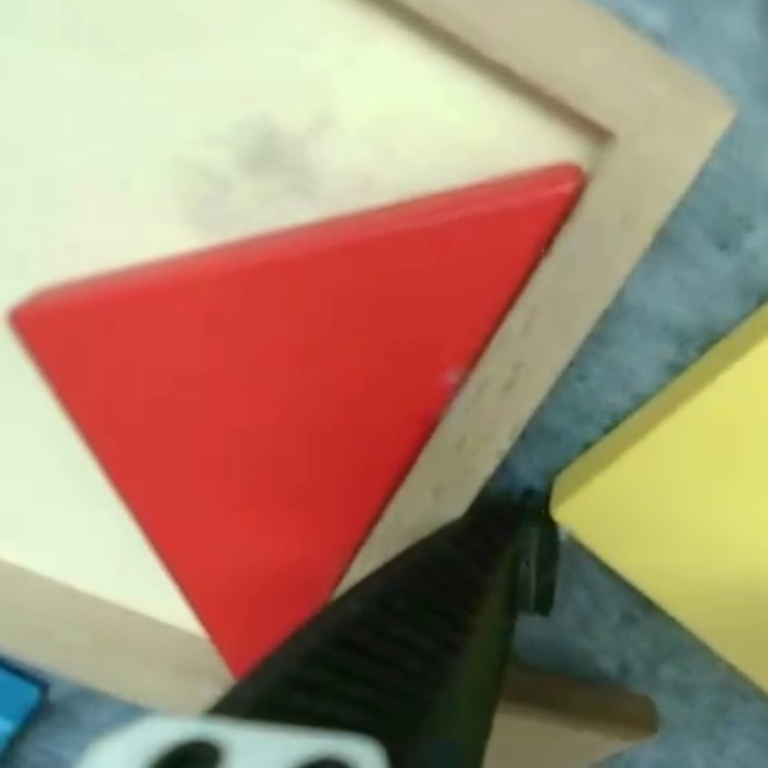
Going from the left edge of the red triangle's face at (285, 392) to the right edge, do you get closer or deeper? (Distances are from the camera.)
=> closer
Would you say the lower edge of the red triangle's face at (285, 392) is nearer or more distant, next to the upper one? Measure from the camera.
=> more distant
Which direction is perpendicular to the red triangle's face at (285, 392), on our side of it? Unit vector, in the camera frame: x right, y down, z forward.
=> (-0.24, 0.46, -0.85)
